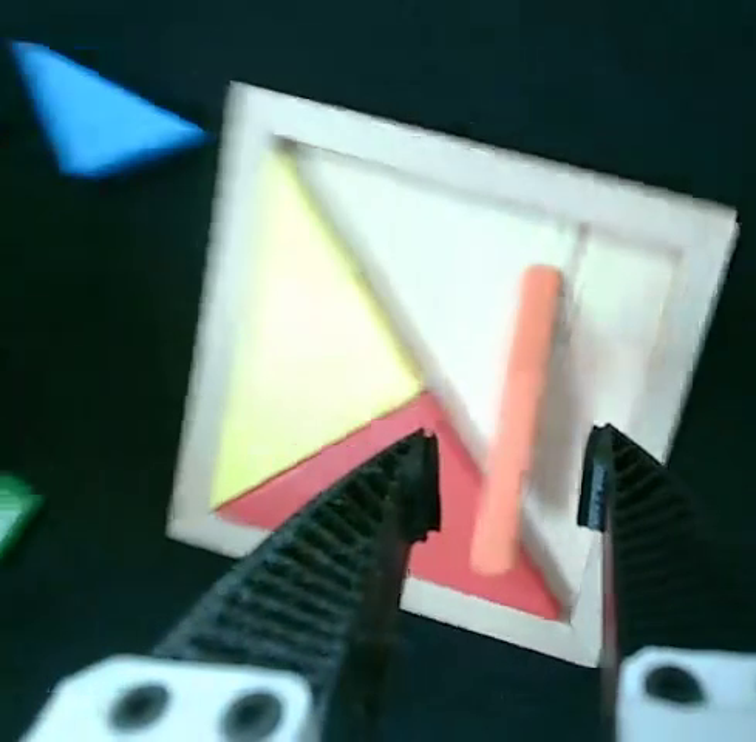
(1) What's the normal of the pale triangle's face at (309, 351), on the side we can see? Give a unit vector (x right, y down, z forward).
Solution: x=-0.23, y=0.16, z=-0.96
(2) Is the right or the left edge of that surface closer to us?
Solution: the right edge
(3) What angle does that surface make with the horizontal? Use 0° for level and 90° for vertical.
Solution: 2 degrees
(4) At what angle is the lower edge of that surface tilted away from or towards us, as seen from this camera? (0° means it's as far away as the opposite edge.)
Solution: 8 degrees away from us
